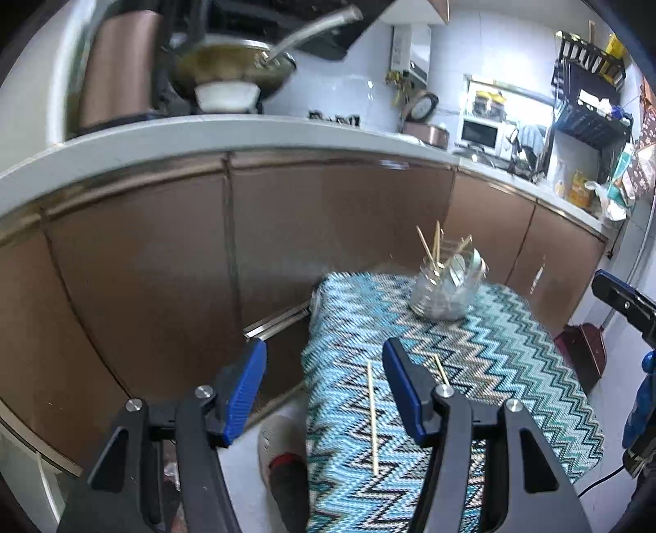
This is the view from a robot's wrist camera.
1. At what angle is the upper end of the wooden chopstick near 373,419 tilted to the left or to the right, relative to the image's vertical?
3° to the left.
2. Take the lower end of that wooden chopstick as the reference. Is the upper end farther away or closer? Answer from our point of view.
Farther away.
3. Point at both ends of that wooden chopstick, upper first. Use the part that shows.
368,360 and 375,476
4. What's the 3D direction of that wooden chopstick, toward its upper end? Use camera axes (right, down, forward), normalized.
x=0.04, y=-0.50, z=0.87
